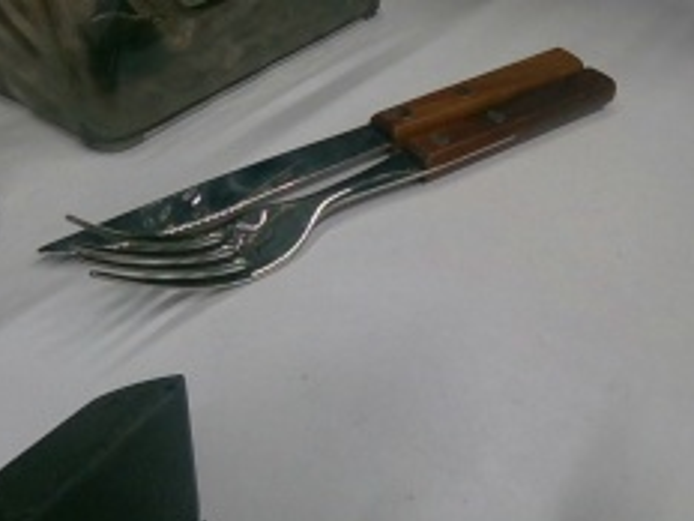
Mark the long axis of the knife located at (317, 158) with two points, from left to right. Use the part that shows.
(49, 265) and (579, 56)
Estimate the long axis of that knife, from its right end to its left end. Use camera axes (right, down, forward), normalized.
(-0.82, 0.40, -0.40)
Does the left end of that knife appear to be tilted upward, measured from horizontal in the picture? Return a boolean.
False
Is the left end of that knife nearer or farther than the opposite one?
Nearer
